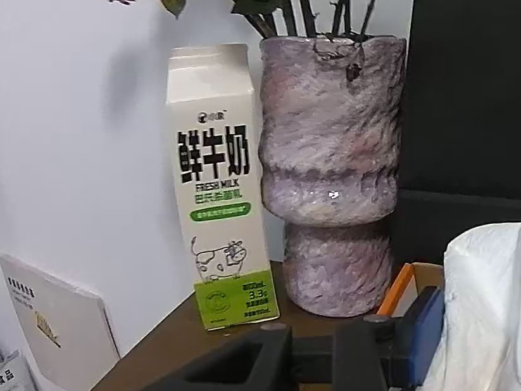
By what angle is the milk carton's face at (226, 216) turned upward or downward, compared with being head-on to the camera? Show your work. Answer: Normal (right, down, forward): (0.13, 0.29, -0.95)
Result: 19° down
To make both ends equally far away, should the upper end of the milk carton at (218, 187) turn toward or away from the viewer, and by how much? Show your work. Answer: Ends: upper (206, 45); lower (247, 326)
Axis, lower to upper (right, down, forward): (-0.13, -0.95, -0.28)
Result: turn it 16° away from the viewer
